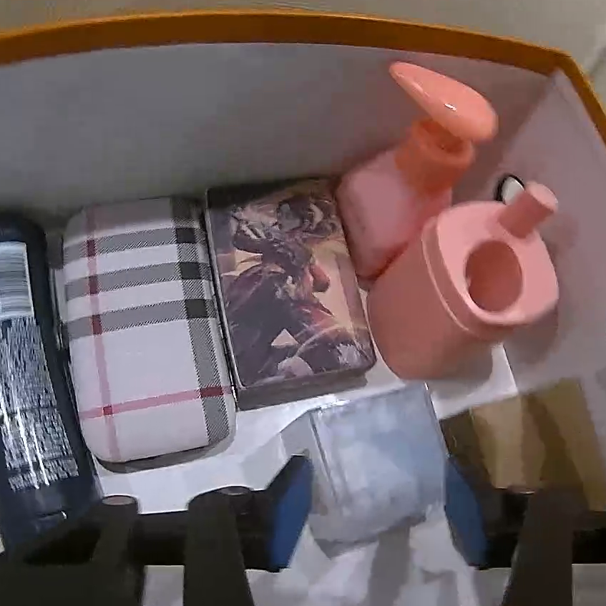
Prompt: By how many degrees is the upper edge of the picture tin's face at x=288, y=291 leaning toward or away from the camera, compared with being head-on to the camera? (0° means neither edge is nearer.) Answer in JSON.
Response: {"direction": "away", "degrees": 22}

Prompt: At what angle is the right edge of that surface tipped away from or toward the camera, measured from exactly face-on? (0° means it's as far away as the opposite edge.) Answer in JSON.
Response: {"direction": "away", "degrees": 12}

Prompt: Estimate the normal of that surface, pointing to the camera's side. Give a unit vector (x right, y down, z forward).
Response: (0.22, -0.35, -0.91)

